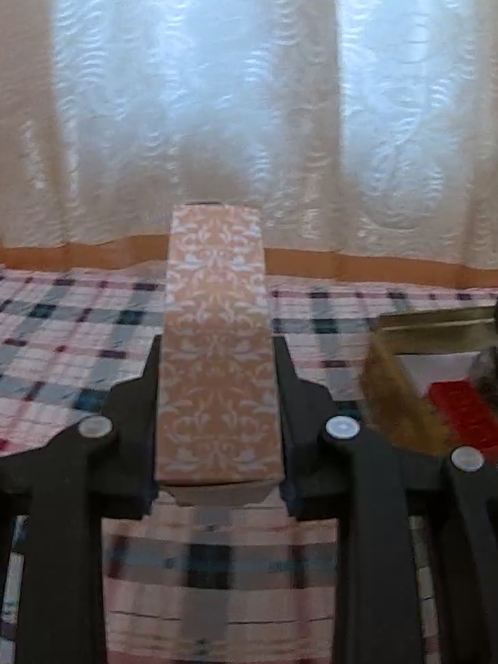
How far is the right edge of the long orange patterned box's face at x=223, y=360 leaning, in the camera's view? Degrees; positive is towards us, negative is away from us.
-3
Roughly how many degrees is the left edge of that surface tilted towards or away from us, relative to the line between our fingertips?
1° towards
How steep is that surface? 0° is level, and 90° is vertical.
27°
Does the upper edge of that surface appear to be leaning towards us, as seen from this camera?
no
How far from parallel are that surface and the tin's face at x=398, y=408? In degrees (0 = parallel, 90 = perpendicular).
89°
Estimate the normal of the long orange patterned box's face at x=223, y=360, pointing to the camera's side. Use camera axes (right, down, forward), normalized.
x=0.09, y=-0.48, z=-0.87
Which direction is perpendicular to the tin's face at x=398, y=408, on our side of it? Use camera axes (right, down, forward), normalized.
x=-1.00, y=0.01, z=-0.09
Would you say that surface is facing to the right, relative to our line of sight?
no
